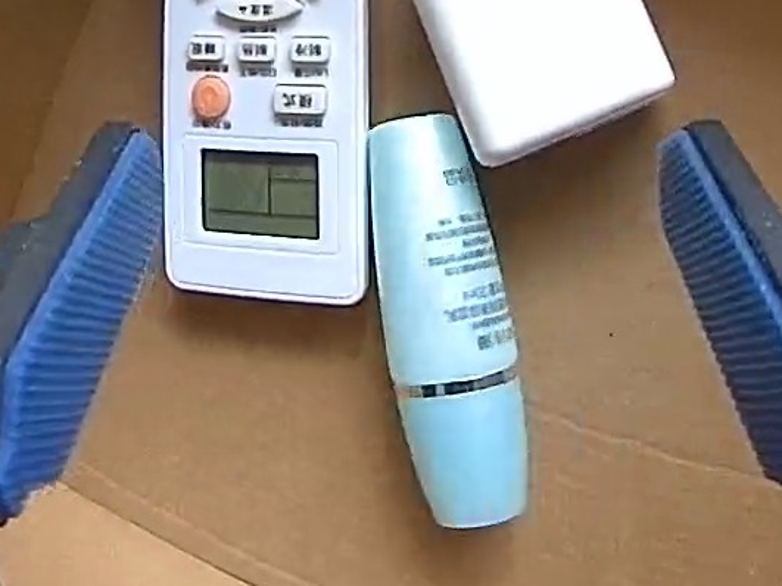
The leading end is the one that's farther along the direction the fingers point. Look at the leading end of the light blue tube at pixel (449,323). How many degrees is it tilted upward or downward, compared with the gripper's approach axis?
Up by 55°
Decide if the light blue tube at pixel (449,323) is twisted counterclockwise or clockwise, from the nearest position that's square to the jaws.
CCW
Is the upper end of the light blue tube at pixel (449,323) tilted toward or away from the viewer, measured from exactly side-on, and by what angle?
Toward by 7°
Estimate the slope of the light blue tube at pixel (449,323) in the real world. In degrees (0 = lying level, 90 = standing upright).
4°
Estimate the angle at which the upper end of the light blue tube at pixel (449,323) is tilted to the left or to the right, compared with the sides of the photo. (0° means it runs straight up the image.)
Left by 9°
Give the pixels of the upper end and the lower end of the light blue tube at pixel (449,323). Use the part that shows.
(418,114) and (481,528)
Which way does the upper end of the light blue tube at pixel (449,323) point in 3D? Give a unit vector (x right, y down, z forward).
[-0.14, -0.99, -0.07]
